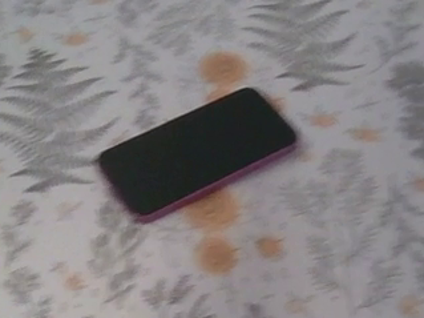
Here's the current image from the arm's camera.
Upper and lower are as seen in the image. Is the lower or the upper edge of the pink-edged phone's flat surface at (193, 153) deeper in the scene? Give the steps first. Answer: Normal (right, down, forward): (0.01, -0.67, -0.74)
Result: upper
